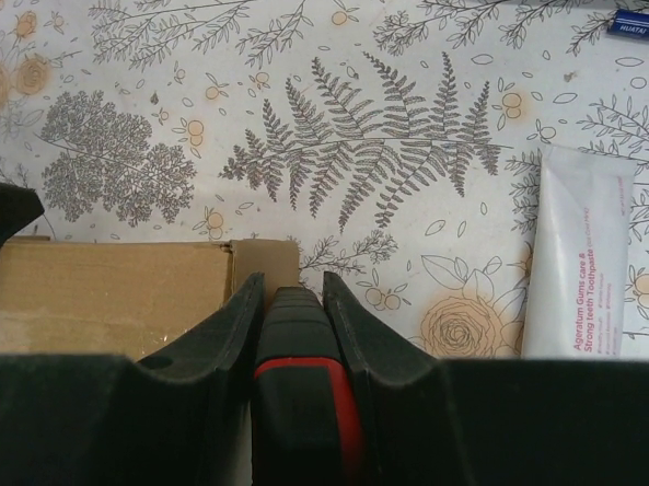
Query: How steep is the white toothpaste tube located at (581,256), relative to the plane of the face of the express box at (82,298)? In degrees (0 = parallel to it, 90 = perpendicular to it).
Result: 5°
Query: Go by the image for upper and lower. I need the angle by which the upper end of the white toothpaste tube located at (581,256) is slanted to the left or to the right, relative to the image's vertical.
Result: 4° to the right
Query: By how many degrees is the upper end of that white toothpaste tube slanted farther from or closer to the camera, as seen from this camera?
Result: 9° farther from the camera
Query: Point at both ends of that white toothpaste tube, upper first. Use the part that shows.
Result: (589,145) and (572,367)
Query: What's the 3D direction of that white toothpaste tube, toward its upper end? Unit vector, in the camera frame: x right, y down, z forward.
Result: [0.16, -0.98, 0.11]
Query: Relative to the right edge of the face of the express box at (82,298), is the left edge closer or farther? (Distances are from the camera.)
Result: farther
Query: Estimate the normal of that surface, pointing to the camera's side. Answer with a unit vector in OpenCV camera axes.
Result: [-0.21, -0.05, -0.98]
